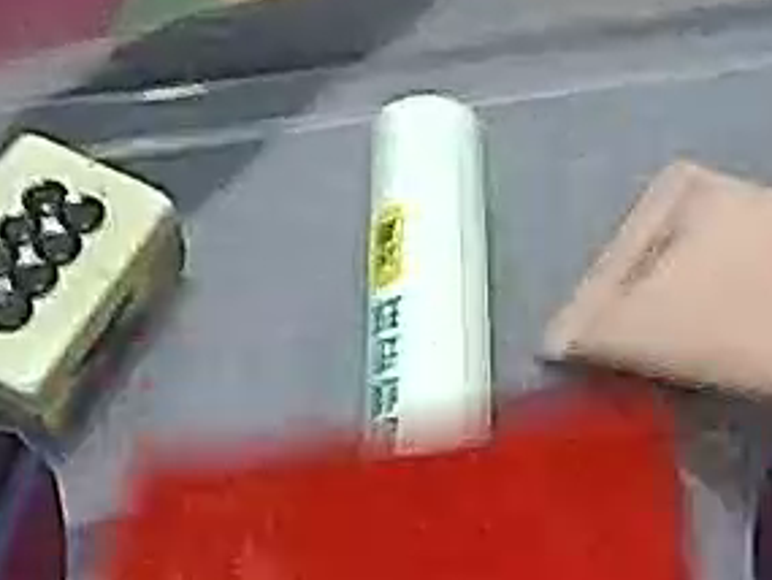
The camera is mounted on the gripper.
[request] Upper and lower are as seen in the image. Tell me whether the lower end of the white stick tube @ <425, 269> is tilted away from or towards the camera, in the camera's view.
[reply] Towards
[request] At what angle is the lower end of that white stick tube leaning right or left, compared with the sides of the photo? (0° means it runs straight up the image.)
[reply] Right by 1 degree
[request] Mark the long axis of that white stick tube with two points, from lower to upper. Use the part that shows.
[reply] <429, 445> and <422, 93>
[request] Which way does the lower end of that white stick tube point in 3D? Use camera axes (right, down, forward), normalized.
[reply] [0.00, 0.87, -0.49]
